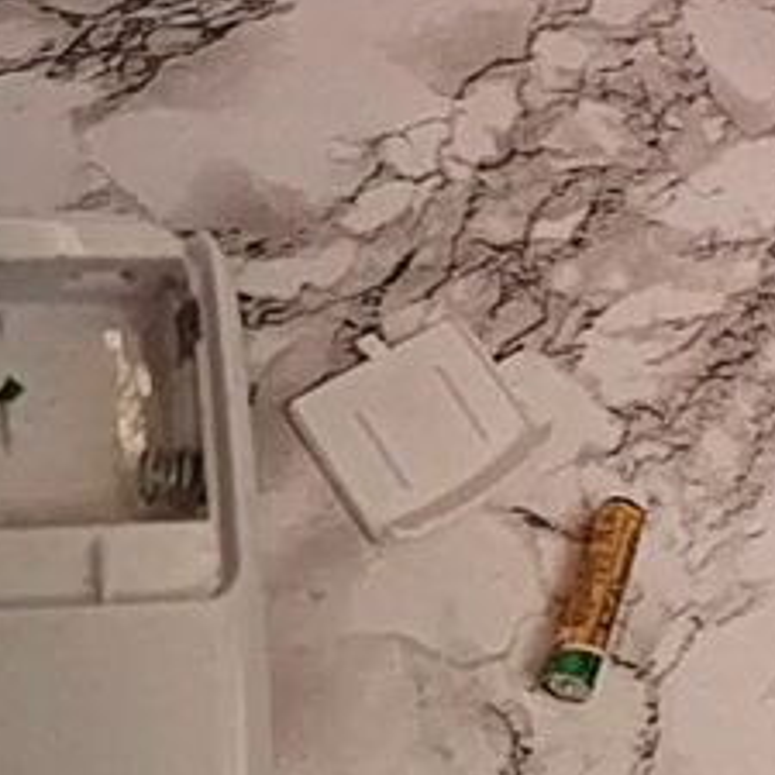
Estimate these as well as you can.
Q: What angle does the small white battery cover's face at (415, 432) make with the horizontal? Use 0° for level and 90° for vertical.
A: 1 deg.
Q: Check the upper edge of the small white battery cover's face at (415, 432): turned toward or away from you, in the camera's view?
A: Away.
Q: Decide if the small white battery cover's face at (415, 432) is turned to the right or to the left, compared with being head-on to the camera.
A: Right.
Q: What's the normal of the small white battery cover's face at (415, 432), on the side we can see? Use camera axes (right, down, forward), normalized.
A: x=0.44, y=-0.46, z=-0.78
